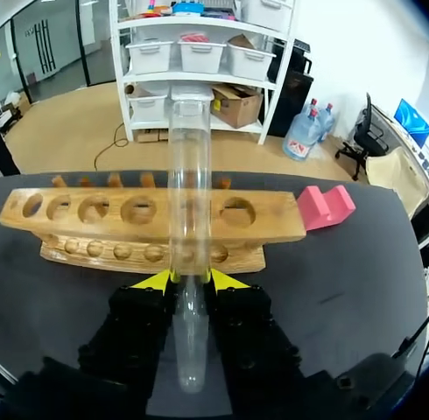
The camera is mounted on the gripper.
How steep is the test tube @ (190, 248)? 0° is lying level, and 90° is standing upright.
29 deg
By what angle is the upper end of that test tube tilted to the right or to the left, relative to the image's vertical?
0 deg
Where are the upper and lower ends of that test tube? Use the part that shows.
(193, 100) and (190, 392)
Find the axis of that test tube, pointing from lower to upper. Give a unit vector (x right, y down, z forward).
x=0.00, y=-1.00, z=0.05
